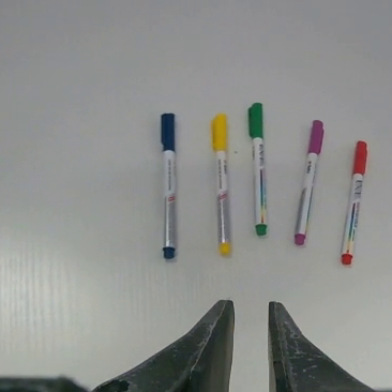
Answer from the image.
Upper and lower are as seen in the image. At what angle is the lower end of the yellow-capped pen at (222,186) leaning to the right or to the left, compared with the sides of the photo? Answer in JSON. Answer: {"direction": "right", "degrees": 3}
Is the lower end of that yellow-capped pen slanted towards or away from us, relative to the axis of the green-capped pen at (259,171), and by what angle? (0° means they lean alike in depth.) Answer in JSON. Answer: {"direction": "away", "degrees": 1}
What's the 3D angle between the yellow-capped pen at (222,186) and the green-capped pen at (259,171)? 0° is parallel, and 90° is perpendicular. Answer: 2°
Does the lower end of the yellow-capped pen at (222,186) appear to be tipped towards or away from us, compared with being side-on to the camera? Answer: towards
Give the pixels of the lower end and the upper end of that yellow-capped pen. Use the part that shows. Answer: (225,255) and (218,114)
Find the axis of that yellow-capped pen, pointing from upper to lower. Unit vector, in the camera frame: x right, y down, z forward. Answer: [0.01, 0.90, -0.44]
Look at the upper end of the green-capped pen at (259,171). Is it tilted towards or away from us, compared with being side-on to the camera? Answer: away
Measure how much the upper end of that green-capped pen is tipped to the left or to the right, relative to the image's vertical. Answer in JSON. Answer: {"direction": "left", "degrees": 3}
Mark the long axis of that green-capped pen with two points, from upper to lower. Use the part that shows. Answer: (255,103) and (262,236)
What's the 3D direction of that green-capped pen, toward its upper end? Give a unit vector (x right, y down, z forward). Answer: [0.01, -0.89, 0.46]
